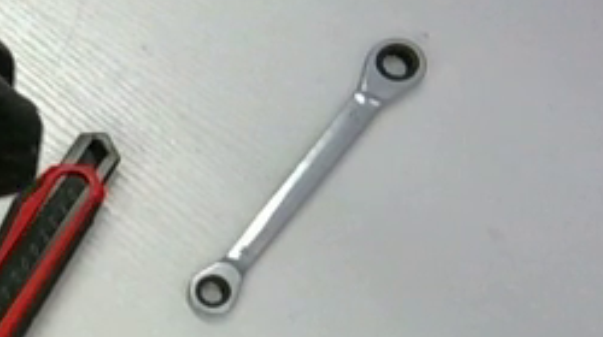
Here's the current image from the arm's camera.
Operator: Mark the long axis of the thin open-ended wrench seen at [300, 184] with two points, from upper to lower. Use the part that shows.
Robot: [414, 44] and [196, 312]
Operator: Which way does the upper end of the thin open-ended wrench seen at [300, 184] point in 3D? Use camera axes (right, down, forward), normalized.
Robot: x=0.56, y=-0.76, z=0.33
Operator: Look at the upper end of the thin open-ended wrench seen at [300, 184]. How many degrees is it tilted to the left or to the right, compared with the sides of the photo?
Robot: To the right by 39°.
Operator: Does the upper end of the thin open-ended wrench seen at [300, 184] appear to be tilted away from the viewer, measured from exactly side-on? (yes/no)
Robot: Yes.
